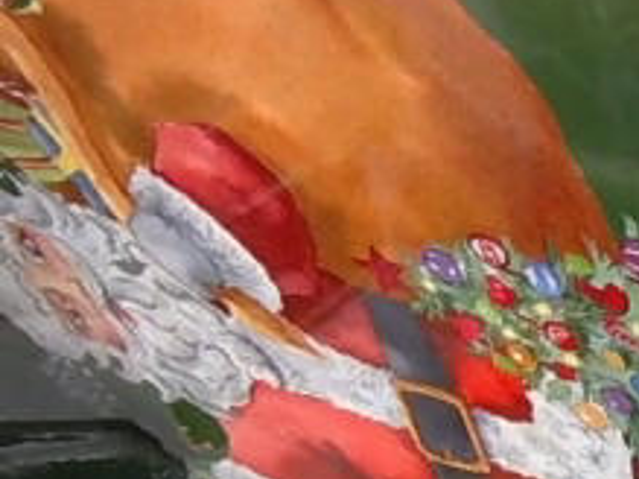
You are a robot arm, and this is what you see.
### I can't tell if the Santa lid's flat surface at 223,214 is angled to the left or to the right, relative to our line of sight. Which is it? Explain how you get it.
Normal (right, down, forward): x=-0.61, y=0.57, z=-0.54
Result: Left

